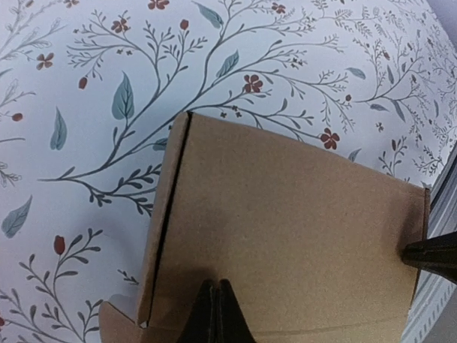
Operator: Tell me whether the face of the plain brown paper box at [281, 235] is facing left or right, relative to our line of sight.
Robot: Right
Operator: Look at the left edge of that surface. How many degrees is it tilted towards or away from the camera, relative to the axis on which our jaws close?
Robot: Towards the camera by 15 degrees
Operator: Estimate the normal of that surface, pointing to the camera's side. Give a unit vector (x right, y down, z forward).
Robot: x=0.30, y=-0.10, z=-0.95
